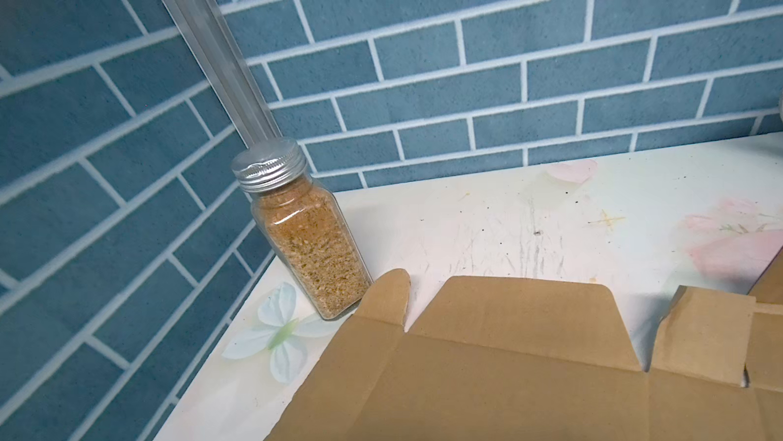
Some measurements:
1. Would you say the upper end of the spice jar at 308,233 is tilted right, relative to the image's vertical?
No
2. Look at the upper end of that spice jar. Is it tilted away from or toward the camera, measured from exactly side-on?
Toward the camera
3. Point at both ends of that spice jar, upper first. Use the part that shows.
254,144 and 352,307
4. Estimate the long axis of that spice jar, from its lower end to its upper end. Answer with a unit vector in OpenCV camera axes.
(-0.35, -0.84, -0.41)
